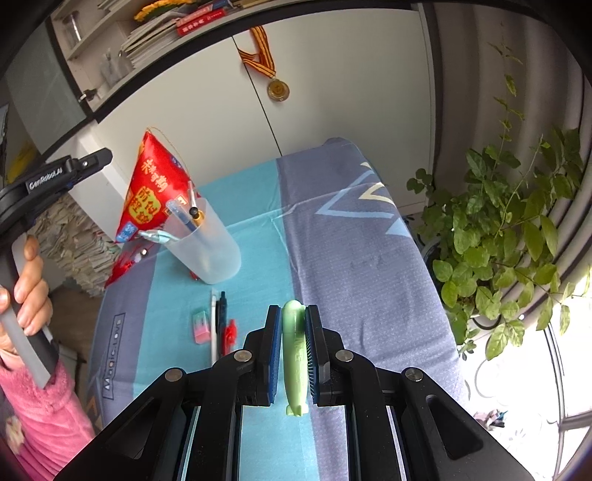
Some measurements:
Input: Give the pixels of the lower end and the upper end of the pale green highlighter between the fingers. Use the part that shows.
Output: (297,416) and (292,300)
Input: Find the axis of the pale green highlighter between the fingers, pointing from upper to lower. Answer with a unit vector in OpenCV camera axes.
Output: [0.05, 0.91, -0.42]
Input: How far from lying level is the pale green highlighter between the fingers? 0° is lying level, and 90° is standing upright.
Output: 15°
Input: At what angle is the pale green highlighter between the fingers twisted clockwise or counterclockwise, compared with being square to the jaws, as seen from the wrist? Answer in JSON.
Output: {"direction": "counterclockwise", "degrees": 3}
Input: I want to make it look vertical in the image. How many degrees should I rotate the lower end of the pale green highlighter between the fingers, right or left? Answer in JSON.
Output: {"turn": "left", "degrees": 3}
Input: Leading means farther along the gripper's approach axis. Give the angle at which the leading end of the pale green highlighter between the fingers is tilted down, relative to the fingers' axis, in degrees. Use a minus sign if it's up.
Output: -53
